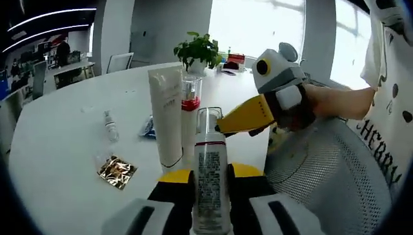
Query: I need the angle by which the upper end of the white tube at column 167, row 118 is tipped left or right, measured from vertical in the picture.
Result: 4° left.
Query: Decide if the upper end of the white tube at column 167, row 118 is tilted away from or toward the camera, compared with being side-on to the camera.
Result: Toward the camera.
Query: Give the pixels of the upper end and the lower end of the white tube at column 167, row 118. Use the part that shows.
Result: column 166, row 66 and column 173, row 170
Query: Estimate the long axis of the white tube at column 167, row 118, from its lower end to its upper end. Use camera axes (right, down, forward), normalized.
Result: (0.07, -0.89, -0.45)
